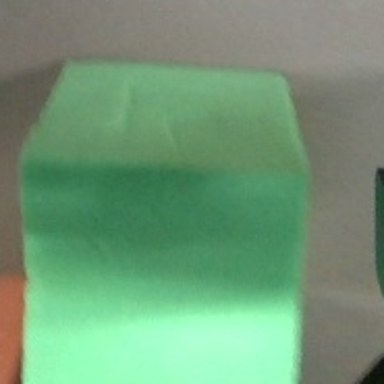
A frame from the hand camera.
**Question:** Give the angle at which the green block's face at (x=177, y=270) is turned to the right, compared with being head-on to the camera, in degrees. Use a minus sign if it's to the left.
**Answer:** -4

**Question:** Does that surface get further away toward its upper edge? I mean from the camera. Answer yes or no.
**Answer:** no

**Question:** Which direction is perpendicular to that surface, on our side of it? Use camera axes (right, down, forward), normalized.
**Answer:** x=-0.04, y=0.48, z=-0.88

